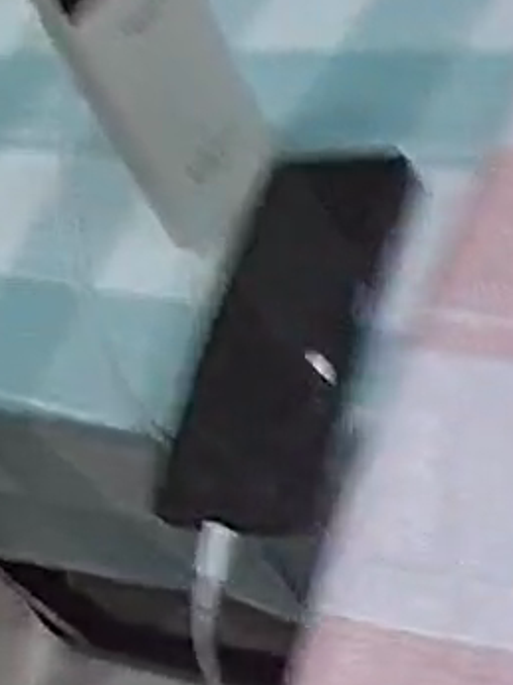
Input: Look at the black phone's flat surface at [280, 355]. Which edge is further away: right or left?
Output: Left.
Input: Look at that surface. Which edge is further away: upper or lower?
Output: Upper.
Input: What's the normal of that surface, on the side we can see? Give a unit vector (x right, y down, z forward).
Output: (-0.47, -0.56, -0.68)
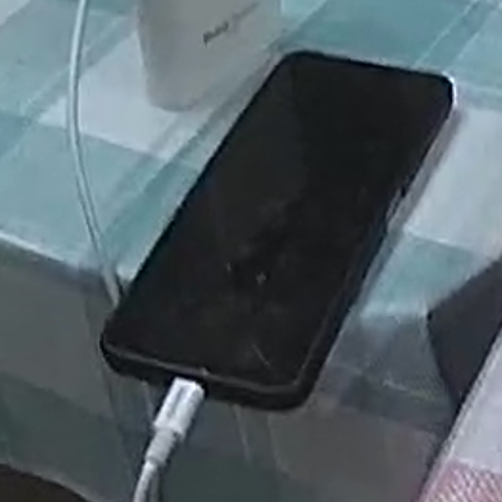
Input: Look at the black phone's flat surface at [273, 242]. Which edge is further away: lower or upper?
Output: Upper.
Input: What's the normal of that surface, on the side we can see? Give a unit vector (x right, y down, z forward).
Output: (-0.13, -0.70, -0.71)
